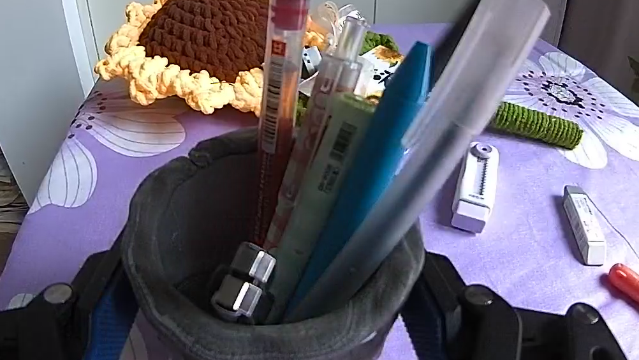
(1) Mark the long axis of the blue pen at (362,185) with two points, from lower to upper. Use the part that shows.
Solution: (286,319) and (427,44)
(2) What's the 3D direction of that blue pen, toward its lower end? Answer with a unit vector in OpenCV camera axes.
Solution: x=-0.40, y=0.85, z=0.34
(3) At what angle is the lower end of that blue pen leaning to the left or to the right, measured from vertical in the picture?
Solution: Left by 27°
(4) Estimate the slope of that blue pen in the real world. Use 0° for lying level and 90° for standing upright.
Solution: 62°
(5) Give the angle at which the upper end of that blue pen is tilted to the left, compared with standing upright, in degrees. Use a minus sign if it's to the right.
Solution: -20
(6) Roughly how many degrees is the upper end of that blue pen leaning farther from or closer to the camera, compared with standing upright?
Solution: Farther by 22°
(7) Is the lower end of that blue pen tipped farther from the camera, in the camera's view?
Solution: Yes
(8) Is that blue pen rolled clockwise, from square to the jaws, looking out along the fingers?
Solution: Yes
